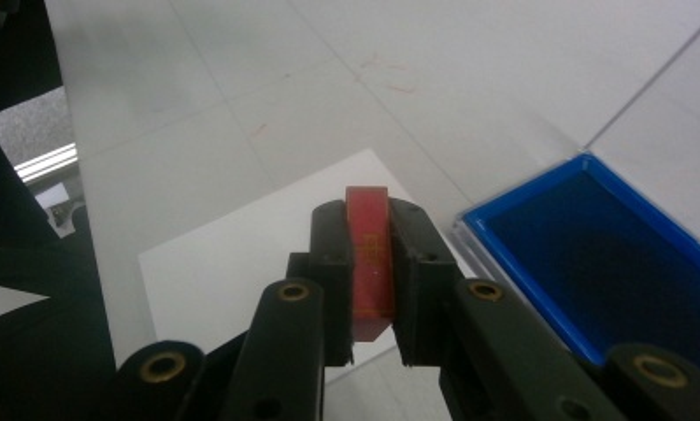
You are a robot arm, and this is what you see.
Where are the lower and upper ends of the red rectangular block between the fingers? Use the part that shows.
(374, 341) and (369, 186)
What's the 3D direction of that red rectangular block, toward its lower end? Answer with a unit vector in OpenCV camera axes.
(0.00, 0.86, -0.51)
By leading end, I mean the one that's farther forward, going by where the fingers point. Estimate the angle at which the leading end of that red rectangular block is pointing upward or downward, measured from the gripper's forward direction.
upward by 41°
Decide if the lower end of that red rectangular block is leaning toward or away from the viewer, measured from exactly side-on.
toward the viewer
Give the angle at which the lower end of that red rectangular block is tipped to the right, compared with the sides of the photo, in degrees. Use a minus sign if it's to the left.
2
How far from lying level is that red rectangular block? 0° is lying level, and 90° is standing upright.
2°
